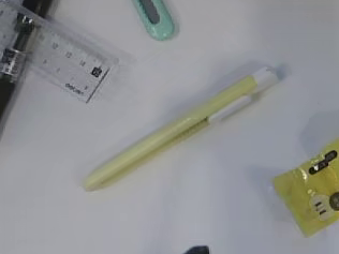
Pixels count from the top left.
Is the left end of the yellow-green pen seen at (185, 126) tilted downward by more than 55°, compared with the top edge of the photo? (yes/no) No
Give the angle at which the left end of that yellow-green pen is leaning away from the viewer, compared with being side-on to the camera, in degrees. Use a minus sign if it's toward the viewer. 14
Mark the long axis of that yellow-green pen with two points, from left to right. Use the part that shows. (83, 186) and (277, 71)
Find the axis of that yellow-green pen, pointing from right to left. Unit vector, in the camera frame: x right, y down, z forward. (-0.82, 0.52, 0.25)
